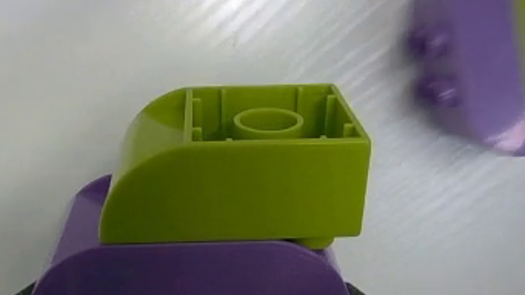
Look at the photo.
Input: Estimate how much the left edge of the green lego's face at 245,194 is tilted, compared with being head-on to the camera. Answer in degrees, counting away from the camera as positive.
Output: -2
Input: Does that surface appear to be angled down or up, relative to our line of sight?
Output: Down
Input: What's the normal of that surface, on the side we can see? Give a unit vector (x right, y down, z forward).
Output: [0.06, 0.41, -0.91]
